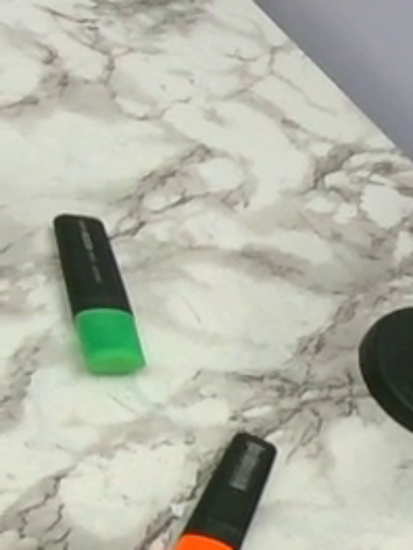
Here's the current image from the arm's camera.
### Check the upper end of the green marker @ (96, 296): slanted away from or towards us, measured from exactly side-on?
Away

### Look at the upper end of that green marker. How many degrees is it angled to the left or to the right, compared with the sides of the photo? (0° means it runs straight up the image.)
Left by 15°

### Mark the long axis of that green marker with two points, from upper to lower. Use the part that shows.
(74, 214) and (118, 374)

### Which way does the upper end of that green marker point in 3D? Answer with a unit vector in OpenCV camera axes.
x=-0.20, y=-0.73, z=0.65

